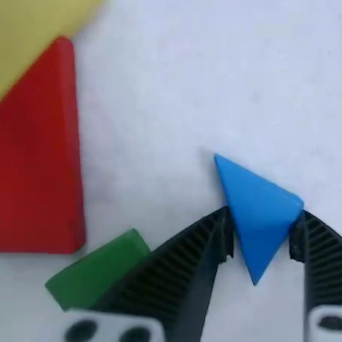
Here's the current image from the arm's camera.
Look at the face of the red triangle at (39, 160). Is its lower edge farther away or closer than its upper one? Farther away.
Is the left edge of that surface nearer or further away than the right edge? Further away.
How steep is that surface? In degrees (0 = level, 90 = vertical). 2 deg.
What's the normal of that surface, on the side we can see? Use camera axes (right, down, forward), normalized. (-0.19, 0.24, -0.95)
